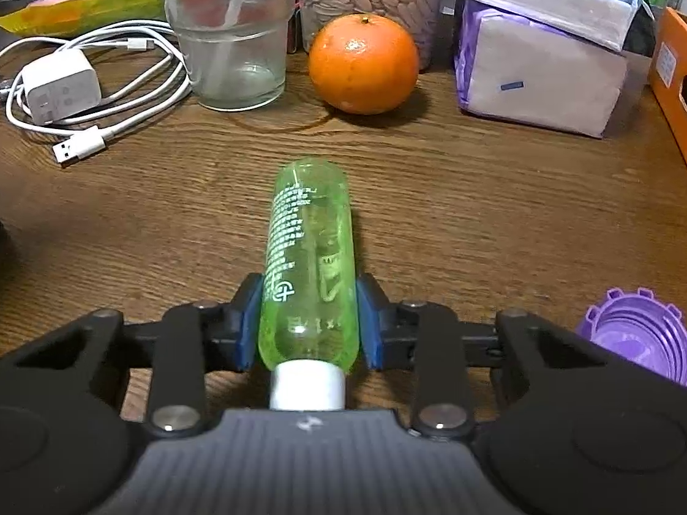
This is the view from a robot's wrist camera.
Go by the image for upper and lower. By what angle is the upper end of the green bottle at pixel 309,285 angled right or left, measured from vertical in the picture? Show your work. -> Ends: upper 314,158; lower 303,410
Result: 3 degrees right
